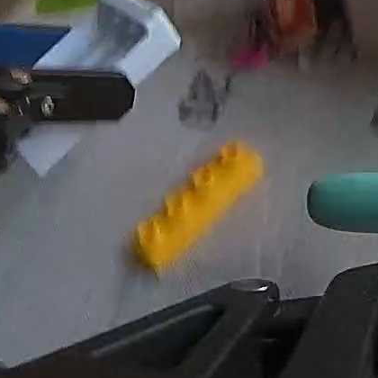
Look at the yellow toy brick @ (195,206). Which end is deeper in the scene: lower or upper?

Upper

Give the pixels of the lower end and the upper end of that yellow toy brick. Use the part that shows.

(138,266) and (255,148)

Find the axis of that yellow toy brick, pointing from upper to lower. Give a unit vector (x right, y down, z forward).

x=-0.70, y=0.67, z=-0.24

